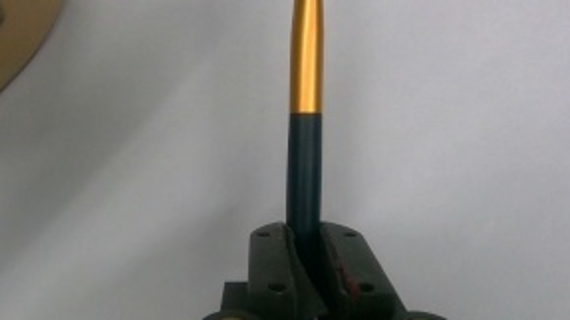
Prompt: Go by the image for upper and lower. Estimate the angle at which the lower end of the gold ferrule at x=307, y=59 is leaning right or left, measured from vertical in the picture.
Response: 3 deg left

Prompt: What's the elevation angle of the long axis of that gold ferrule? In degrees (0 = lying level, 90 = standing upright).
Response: 4 deg

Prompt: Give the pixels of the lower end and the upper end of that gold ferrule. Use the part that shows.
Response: x=304, y=112 and x=310, y=0

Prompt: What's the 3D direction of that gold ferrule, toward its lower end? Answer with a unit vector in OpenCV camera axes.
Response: [-0.04, 1.00, 0.03]

